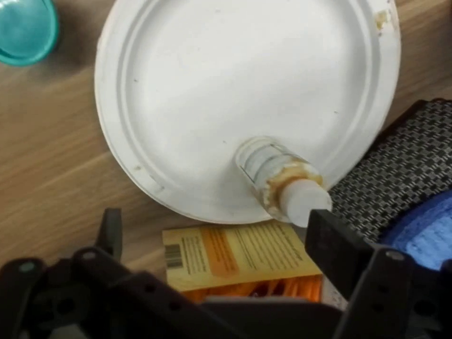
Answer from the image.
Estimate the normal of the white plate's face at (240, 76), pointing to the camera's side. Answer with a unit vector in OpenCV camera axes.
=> (0.20, 0.37, -0.91)
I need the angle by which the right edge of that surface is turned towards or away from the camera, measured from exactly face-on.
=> away from the camera by 14 degrees
